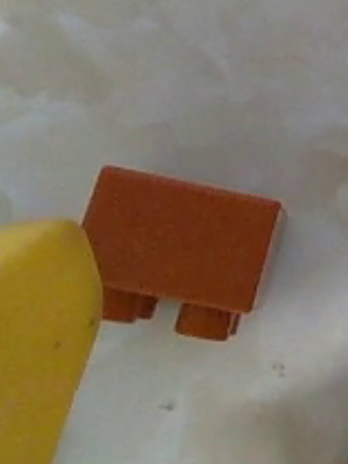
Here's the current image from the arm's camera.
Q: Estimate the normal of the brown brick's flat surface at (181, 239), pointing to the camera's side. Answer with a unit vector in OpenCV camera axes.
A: x=-0.11, y=0.00, z=-0.99
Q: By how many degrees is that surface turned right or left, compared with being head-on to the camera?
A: 6° left
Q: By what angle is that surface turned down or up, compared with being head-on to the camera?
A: 1° down
